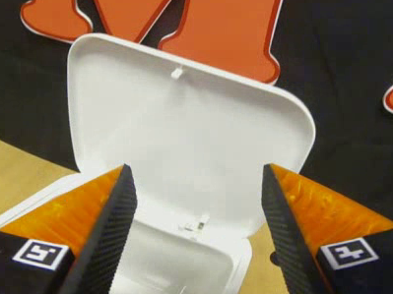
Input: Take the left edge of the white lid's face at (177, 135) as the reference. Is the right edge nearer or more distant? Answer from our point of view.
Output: Nearer.
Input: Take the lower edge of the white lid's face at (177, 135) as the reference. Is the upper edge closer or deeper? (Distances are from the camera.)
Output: Closer.
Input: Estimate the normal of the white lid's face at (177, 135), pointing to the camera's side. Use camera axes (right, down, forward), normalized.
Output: [-0.41, 0.54, -0.73]
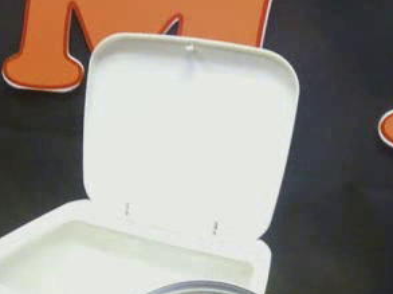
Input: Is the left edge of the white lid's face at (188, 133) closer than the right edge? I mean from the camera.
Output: No.
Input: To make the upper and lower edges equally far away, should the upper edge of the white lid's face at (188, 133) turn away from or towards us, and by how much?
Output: Turn it 7° away from us.
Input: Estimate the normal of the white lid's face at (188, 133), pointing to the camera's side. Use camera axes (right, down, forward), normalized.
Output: [-0.32, 0.14, -0.94]
